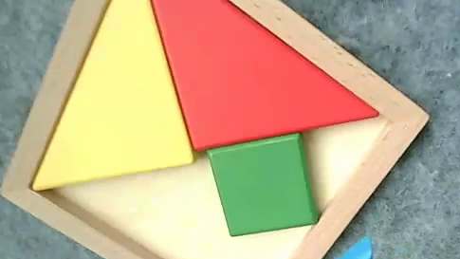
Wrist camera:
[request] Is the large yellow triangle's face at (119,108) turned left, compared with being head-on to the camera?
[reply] yes
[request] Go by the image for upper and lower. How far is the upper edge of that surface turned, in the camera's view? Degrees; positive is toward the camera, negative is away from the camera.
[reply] 7
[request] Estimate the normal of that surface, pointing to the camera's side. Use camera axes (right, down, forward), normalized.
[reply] x=-0.25, y=0.13, z=-0.96
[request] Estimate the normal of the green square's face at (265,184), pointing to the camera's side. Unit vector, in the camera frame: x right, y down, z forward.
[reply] x=-0.24, y=0.16, z=-0.96
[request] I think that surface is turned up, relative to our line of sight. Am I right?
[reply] no
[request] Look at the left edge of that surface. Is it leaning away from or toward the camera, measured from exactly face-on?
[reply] away
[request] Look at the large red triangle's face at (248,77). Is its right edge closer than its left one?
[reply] yes
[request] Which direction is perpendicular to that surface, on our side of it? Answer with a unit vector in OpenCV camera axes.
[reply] x=-0.23, y=0.13, z=-0.96
